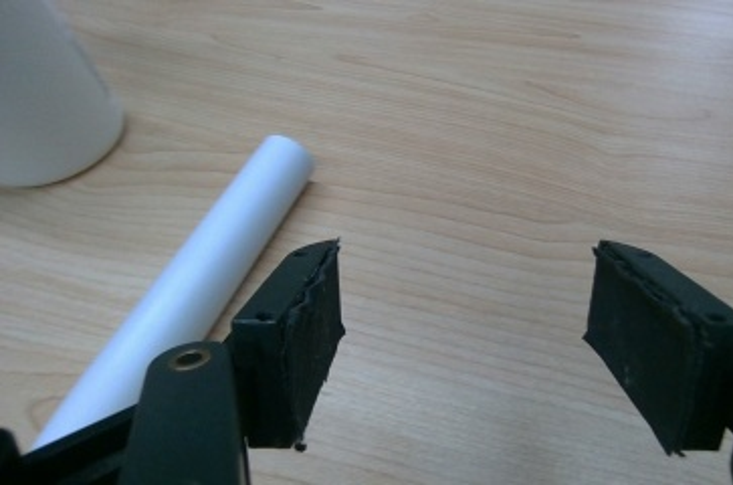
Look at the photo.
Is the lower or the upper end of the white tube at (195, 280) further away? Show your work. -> Ends: upper (302, 148); lower (54, 455)
Axis, lower to upper (right, down, forward): [0.45, -0.77, 0.46]
Result: the upper end
